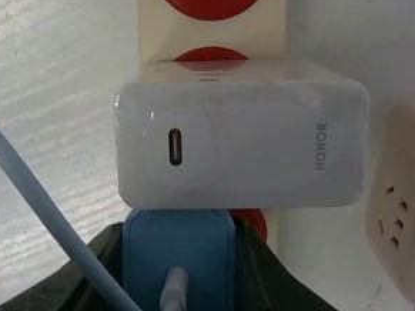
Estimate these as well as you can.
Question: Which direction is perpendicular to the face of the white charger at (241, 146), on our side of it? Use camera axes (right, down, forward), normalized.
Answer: [0.02, 0.23, -0.97]

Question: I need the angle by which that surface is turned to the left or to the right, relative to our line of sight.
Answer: 5 degrees right

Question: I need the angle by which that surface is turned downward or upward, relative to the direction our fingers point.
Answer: 35 degrees up

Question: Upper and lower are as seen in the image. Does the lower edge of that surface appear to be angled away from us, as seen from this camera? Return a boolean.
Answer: true

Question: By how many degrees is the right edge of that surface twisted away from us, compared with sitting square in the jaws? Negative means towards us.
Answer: 1

